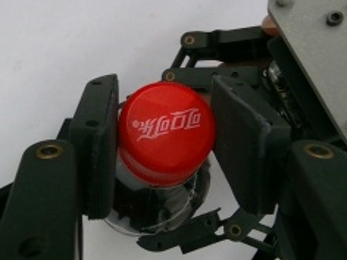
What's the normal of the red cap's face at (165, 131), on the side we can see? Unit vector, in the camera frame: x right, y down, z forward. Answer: (0.16, -0.25, -0.95)
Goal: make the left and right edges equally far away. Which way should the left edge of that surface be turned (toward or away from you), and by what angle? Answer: turn it away from me by 8°
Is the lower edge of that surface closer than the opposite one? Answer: yes
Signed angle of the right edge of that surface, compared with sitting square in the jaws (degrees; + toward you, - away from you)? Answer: -4
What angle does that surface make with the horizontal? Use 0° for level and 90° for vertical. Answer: 4°
